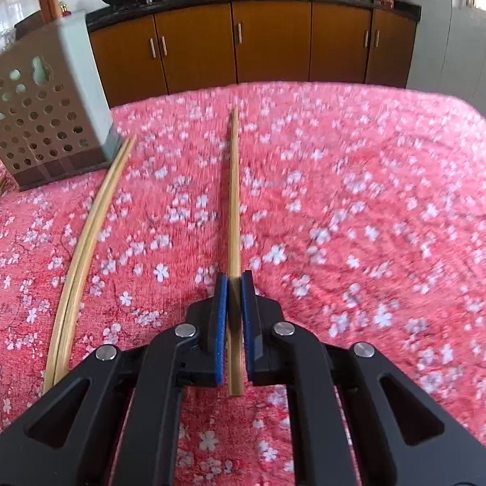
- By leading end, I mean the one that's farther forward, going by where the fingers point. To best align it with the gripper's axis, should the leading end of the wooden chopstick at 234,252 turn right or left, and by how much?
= 0 degrees
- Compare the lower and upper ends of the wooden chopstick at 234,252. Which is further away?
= Upper
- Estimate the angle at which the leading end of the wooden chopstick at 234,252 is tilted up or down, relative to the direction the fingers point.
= 34 degrees up
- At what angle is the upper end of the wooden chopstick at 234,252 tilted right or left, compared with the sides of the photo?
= 0 degrees
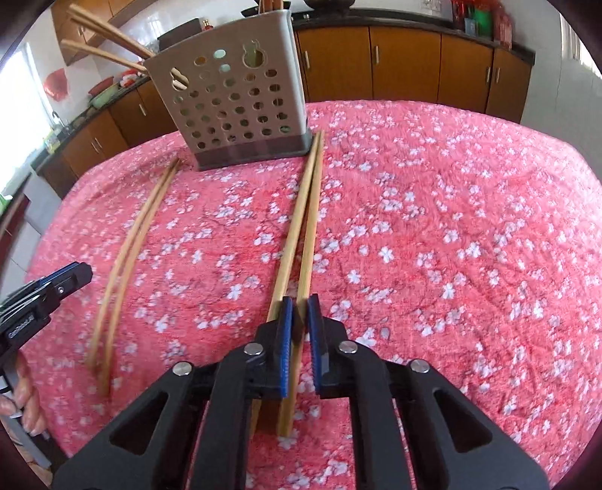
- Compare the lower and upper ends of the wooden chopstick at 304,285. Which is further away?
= Upper
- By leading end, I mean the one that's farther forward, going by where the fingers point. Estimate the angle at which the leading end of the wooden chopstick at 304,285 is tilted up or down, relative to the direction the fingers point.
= 41 degrees up
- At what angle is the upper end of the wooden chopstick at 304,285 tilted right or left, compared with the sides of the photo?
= 7 degrees right
